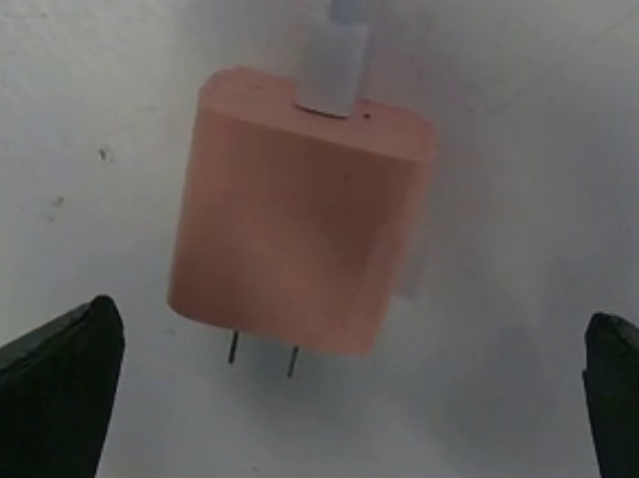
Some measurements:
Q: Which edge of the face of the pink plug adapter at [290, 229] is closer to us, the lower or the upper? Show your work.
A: Normal (right, down, forward): (-0.08, 0.44, -0.90)
Result: The upper edge.
